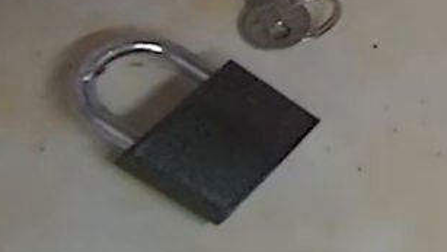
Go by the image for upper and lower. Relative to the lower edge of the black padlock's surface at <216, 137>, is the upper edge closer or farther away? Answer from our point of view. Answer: farther away
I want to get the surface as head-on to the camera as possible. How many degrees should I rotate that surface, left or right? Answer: turn it 18 deg left
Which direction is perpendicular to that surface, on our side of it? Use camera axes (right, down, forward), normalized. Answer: x=0.29, y=-0.33, z=-0.90
